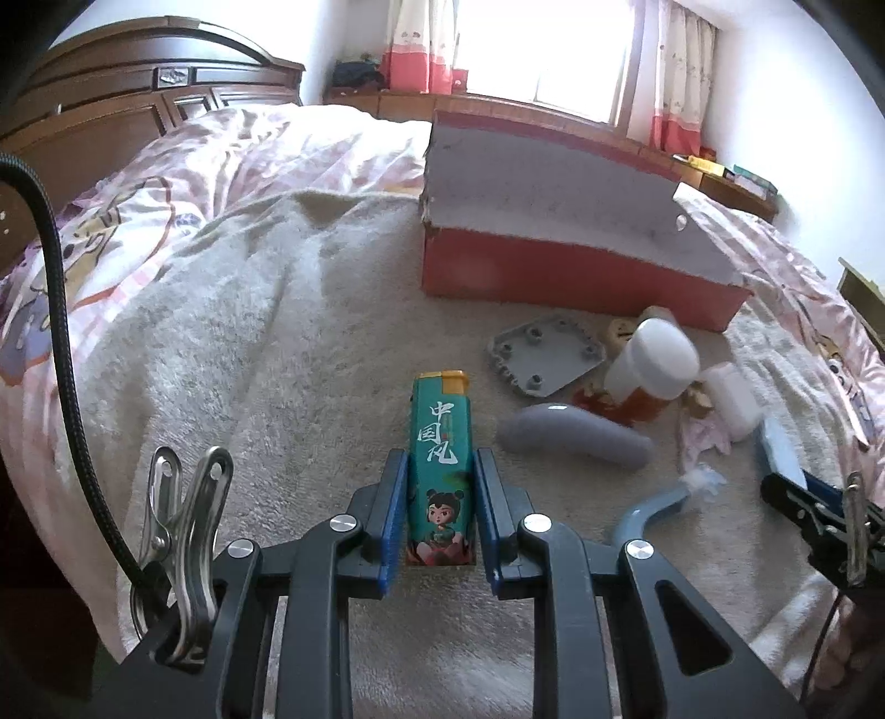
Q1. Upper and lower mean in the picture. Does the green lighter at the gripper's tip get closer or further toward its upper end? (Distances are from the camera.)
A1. Further

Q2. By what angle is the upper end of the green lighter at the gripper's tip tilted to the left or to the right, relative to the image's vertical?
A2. 1 deg to the left

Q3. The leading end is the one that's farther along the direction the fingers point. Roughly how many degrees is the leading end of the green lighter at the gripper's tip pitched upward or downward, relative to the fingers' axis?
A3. 41 deg upward

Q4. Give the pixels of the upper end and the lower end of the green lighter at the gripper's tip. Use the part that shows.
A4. (438, 370) and (443, 565)

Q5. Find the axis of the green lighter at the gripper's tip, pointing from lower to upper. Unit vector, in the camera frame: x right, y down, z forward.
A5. x=-0.03, y=-0.81, z=0.59

